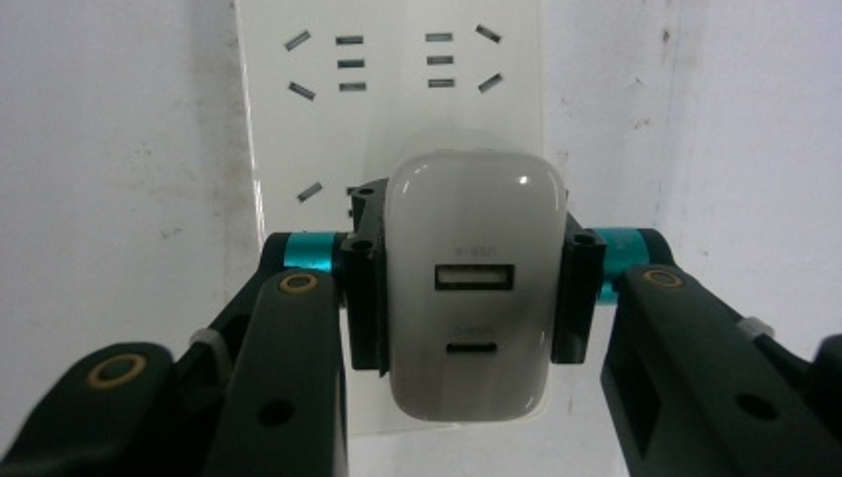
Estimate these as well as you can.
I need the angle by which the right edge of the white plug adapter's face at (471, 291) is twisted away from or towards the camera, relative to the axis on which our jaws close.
1 degree towards the camera

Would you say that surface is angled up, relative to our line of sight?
nope

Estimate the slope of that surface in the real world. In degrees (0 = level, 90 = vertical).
11 degrees

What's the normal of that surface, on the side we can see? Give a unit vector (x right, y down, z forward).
x=-0.02, y=0.28, z=-0.96

